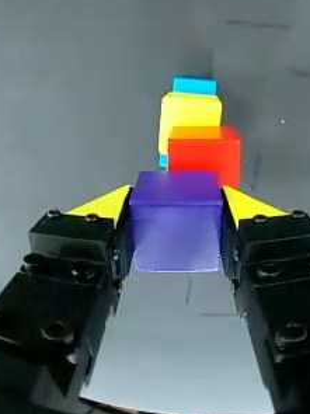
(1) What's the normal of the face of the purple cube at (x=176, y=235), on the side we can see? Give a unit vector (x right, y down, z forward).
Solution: (-0.14, 0.54, -0.83)
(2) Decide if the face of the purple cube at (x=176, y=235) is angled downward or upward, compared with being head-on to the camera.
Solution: Down
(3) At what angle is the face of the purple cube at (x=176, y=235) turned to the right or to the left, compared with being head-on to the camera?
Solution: Left by 5°
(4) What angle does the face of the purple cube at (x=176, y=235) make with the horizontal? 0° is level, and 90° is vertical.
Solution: 6°
